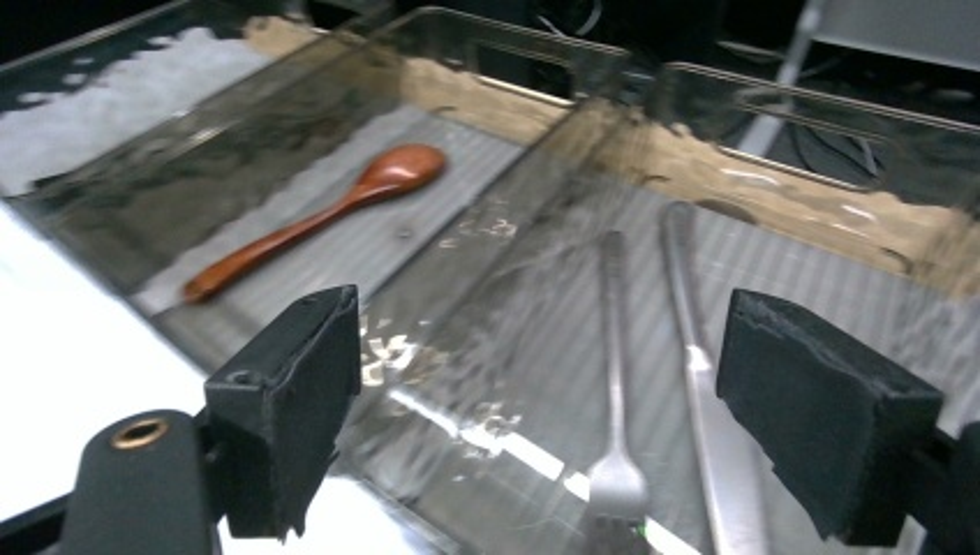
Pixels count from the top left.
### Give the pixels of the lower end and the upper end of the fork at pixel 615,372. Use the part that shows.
619,527 and 611,232

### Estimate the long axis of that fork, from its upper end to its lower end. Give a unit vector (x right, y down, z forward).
[-0.13, 0.76, -0.63]

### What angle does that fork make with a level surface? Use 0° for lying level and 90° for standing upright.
0°.

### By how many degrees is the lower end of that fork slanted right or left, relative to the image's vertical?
2° right.

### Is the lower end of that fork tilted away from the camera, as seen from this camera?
Nope.

